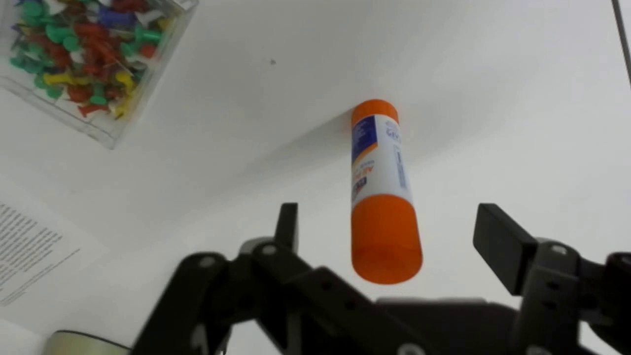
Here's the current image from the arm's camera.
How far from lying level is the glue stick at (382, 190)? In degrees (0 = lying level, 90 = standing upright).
86 degrees
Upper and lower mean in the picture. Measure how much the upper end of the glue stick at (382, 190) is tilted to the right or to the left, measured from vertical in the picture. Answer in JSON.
{"direction": "left", "degrees": 9}
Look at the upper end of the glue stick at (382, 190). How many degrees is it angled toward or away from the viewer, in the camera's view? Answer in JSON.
{"direction": "away", "degrees": 47}
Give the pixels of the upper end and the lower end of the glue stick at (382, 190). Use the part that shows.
(367, 100) and (397, 283)
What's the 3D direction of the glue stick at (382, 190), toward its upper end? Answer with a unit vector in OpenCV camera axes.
[0.02, -0.69, 0.73]
